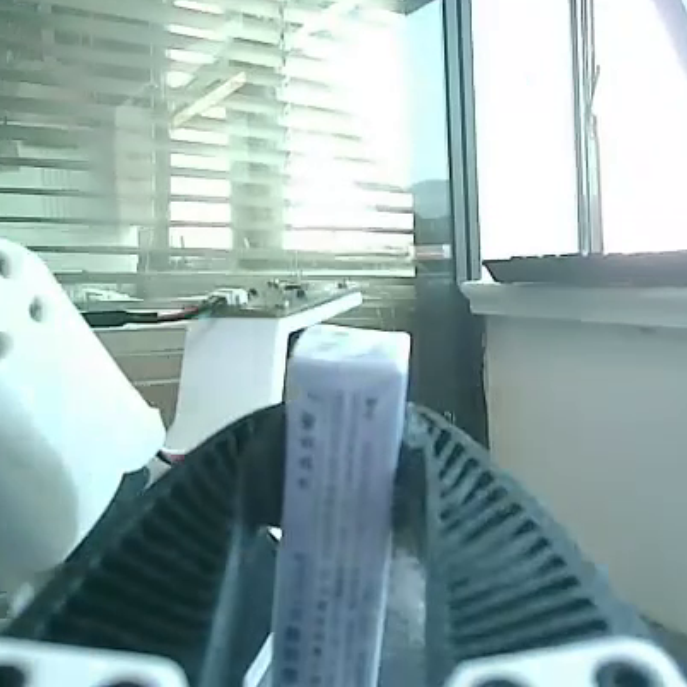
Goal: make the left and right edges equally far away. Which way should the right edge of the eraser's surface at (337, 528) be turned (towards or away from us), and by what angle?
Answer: Turn it away from us by 3 degrees.
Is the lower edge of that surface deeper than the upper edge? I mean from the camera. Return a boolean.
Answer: True
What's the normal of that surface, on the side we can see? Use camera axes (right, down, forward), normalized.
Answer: [-0.05, 0.30, -0.95]
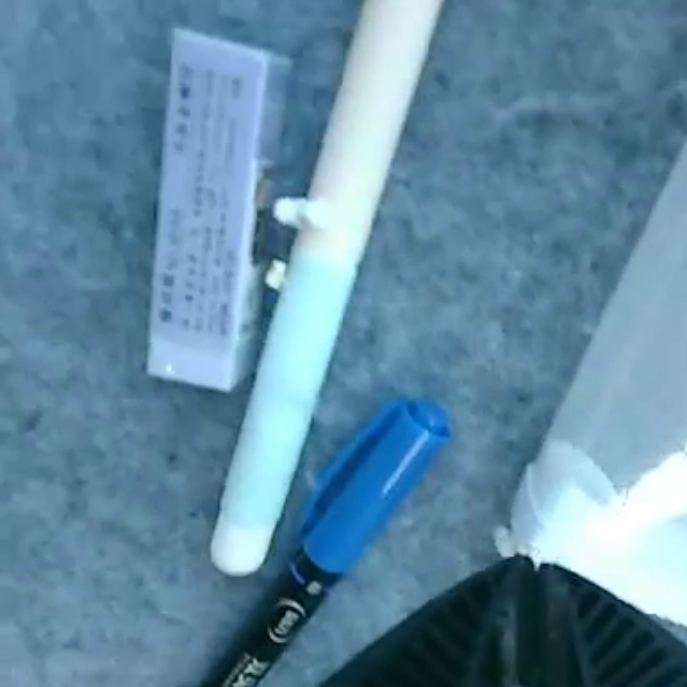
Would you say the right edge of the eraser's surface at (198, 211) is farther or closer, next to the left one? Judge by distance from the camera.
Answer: Closer.
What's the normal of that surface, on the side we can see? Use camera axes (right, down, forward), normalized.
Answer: [-0.23, 0.22, -0.95]
